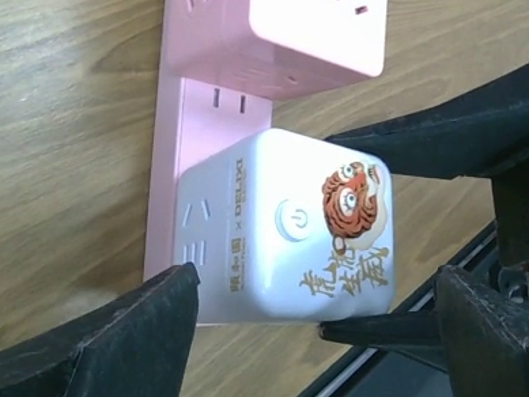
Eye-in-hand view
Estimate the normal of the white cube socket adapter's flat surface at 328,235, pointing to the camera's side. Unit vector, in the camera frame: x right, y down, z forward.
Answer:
(0.50, -0.20, -0.84)
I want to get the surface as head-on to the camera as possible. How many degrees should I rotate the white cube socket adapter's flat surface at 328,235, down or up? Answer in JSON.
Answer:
{"turn": "down", "degrees": 10}
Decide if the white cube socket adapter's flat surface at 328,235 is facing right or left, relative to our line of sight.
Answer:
right
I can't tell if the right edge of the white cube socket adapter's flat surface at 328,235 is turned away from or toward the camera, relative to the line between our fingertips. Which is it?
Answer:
away
